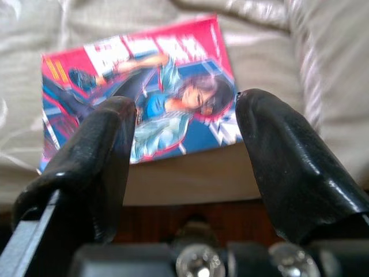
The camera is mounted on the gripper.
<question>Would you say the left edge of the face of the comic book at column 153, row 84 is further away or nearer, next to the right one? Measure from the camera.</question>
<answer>Further away.</answer>
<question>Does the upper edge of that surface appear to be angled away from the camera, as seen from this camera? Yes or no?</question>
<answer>Yes.</answer>
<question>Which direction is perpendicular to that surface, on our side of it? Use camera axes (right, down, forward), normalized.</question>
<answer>(-0.13, -0.22, -0.97)</answer>
